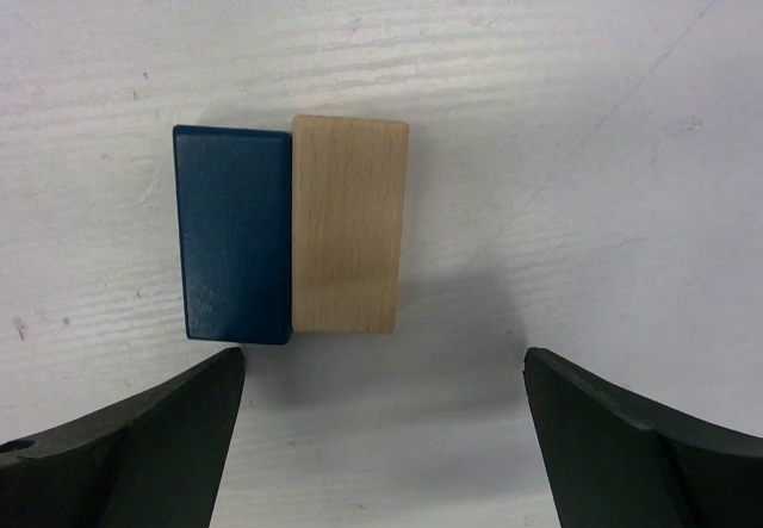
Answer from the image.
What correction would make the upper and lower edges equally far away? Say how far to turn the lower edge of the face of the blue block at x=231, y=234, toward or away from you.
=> Turn it toward me by 13°.
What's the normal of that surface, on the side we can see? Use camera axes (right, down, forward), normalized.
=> (0.03, 0.27, -0.96)
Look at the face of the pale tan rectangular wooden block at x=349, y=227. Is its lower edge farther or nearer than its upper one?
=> Farther.
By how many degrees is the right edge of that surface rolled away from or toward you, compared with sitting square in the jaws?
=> Away from me by 3°.
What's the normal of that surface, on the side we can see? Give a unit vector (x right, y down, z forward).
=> (0.04, 0.26, -0.97)
